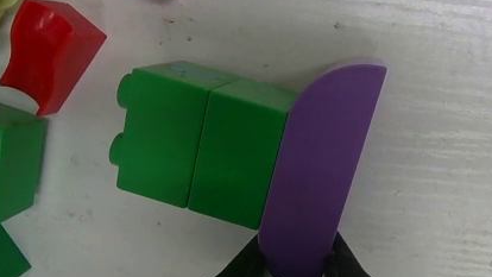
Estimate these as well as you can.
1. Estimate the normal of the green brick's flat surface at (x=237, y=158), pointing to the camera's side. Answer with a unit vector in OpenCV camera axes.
[-0.26, 0.18, -0.95]
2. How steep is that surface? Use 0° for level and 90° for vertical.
3°
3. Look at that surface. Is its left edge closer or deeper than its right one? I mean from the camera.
deeper
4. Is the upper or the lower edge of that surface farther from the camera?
lower
